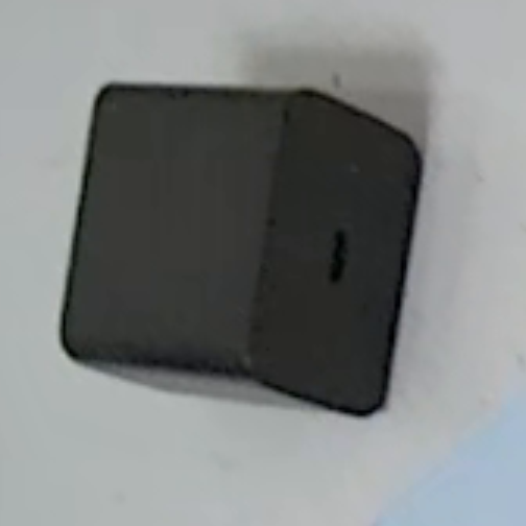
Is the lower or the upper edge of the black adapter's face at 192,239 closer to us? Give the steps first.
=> Normal (right, down, forward): [-0.75, -0.28, -0.60]
Result: the lower edge
